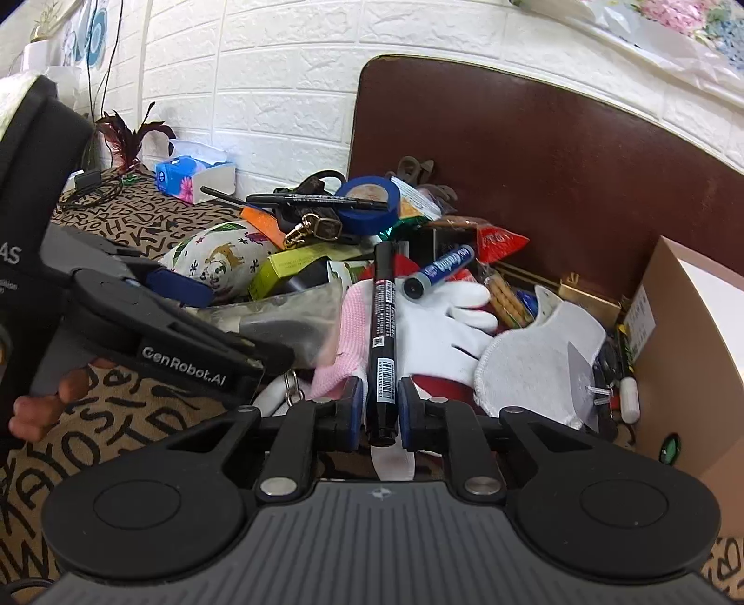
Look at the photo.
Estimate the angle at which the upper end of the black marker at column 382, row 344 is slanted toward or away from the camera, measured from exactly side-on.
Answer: Away by 49 degrees.
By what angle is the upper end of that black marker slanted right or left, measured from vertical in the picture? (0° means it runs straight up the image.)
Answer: Right by 1 degree.
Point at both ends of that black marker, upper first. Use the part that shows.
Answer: column 385, row 241 and column 380, row 446
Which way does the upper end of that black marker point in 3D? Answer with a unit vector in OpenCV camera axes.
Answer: x=0.04, y=-0.63, z=0.78
